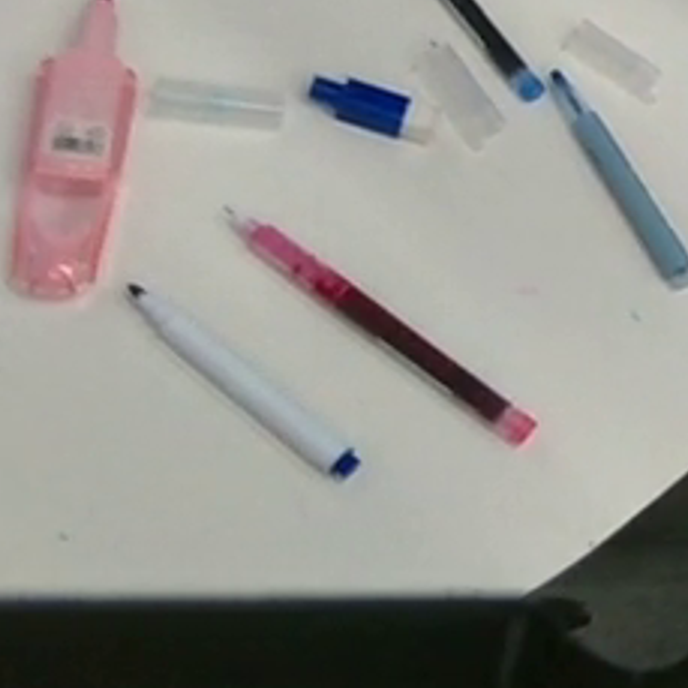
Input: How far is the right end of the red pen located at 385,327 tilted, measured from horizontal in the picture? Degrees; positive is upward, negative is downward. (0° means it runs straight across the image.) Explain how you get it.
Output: Ends: right 531,435; left 227,211
Result: -36
